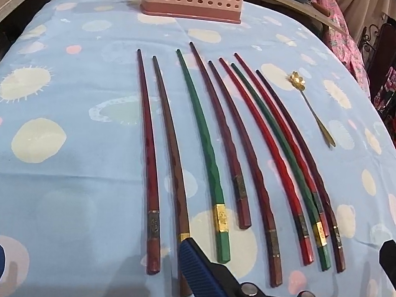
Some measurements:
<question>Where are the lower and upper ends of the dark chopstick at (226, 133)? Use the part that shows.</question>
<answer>(246, 229) and (190, 41)</answer>
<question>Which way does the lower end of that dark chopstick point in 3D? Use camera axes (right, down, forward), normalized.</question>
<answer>(0.15, 0.80, -0.58)</answer>
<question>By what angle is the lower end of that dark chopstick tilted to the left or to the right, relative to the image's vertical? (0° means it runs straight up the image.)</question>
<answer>to the right by 17°</answer>
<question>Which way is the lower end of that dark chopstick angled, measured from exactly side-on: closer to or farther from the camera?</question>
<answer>closer to the camera</answer>
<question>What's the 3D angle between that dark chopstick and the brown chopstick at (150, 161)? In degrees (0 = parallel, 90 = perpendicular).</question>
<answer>1°</answer>
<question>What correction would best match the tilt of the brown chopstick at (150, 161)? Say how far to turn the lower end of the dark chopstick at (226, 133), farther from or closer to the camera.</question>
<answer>turn it farther from the camera by 1°</answer>
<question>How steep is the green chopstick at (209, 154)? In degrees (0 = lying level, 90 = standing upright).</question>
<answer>0°</answer>
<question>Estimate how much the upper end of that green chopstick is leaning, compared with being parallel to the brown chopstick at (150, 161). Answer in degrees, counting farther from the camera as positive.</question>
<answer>0</answer>
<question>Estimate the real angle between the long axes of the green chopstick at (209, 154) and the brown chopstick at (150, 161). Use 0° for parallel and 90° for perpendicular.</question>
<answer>1°</answer>
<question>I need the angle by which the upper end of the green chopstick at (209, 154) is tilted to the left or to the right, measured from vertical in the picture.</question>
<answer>to the left by 12°</answer>
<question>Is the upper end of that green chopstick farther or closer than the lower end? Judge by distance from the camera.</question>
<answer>farther</answer>
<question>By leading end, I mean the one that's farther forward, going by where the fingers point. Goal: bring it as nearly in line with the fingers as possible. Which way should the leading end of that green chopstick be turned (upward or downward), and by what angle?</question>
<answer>turn it downward by 44°</answer>
